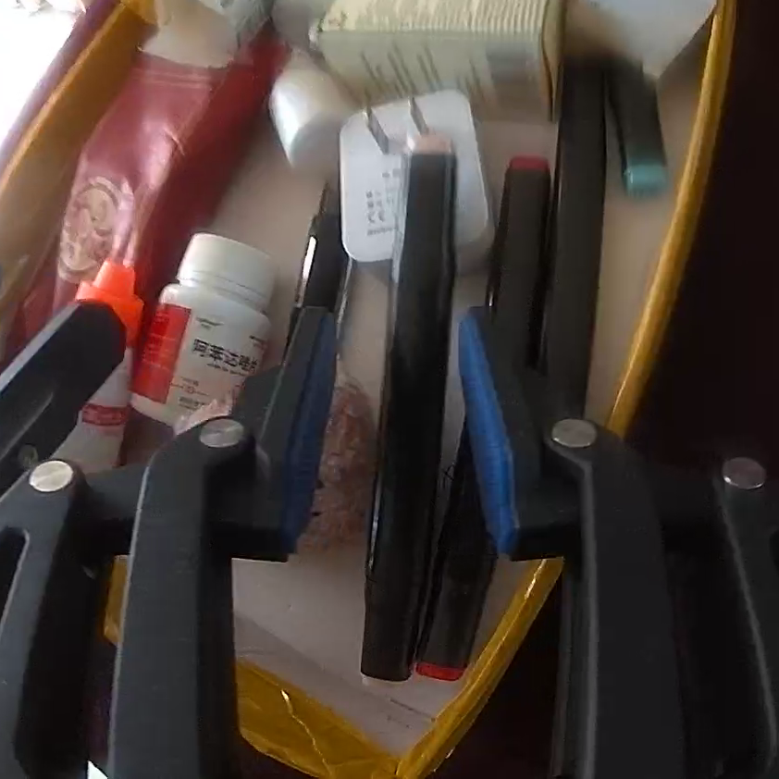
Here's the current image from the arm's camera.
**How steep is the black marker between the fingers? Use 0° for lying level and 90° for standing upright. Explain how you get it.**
Ends: upper (435, 142); lower (385, 681)
Axis, lower to upper (right, down, forward): x=0.09, y=-0.99, z=-0.05
Up: x=-0.28, y=-0.11, z=-0.95
Result: 7°

